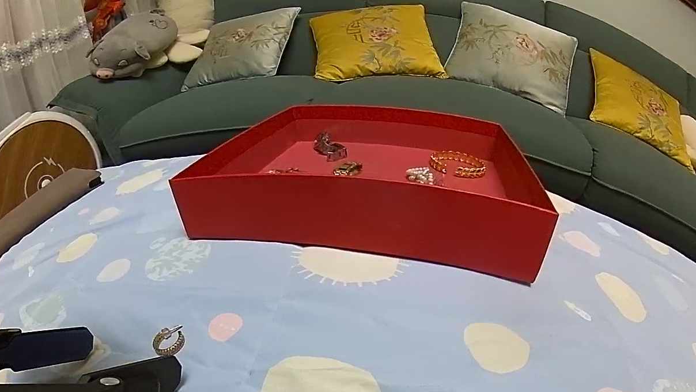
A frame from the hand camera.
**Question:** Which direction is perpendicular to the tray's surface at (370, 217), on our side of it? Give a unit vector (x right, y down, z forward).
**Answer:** x=-0.23, y=0.44, z=-0.87

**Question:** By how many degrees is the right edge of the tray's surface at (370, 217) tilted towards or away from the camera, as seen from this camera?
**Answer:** Towards the camera by 12 degrees

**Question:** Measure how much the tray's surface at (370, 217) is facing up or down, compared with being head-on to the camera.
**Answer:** Down by 30 degrees

